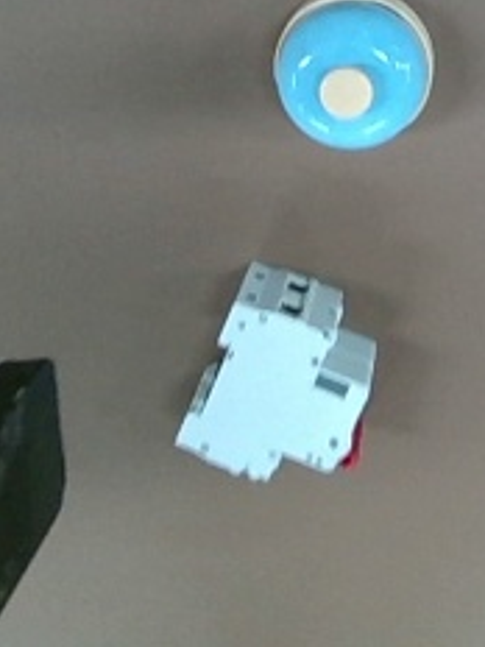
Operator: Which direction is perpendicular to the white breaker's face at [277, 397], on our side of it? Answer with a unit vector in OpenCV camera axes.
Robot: x=-0.14, y=0.48, z=-0.87
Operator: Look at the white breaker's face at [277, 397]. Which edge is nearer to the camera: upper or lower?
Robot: The upper edge
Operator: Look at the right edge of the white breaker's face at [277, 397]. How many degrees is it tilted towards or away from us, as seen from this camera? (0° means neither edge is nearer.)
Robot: 7° towards us
